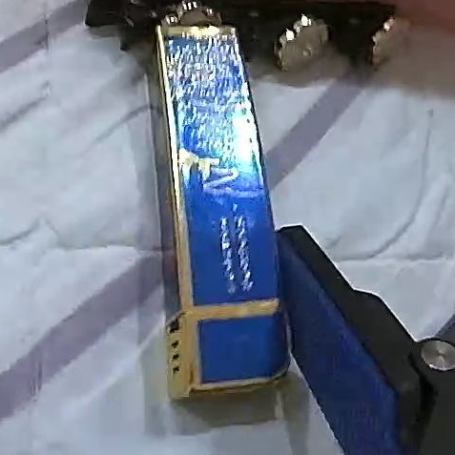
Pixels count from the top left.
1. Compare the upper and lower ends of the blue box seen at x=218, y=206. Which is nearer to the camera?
lower
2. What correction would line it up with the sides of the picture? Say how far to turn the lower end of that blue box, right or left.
turn it 6° left
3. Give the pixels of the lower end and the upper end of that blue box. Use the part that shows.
x=232, y=392 and x=191, y=20
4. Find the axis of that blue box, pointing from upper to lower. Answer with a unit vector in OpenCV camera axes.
x=0.12, y=0.94, z=-0.31
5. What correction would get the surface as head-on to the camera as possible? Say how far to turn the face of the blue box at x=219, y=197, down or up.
turn it 23° down
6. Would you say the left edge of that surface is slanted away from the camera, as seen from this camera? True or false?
false
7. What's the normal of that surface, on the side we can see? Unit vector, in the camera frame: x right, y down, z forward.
x=0.31, y=-0.33, z=-0.89
